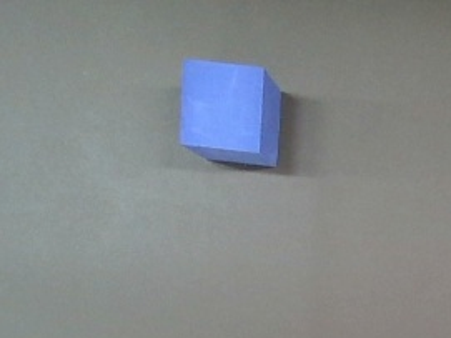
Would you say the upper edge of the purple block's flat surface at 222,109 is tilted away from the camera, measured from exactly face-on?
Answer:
Yes.
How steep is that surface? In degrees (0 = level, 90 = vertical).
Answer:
0 degrees.
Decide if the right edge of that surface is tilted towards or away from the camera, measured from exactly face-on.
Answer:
Towards the camera.
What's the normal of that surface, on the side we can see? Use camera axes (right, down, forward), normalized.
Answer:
(-0.27, -0.15, -0.95)
